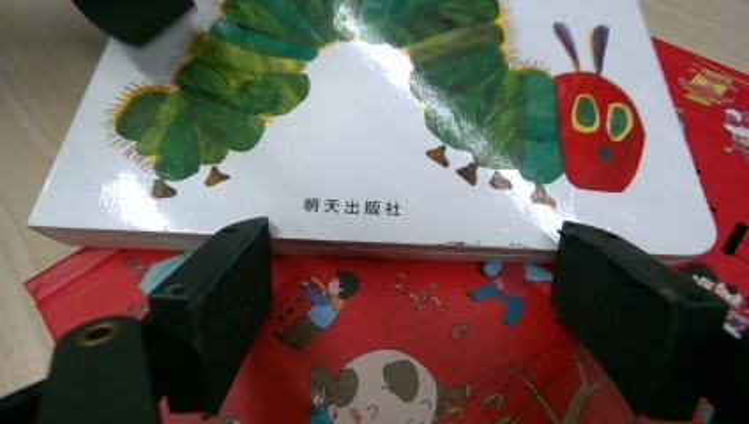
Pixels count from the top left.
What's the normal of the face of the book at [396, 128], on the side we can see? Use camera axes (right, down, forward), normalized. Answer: (0.02, -0.38, -0.92)
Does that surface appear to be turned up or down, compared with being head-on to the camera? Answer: Up
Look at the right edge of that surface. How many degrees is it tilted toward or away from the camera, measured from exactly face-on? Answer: Away by 5°
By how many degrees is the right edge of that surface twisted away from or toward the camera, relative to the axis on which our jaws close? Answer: Away by 1°
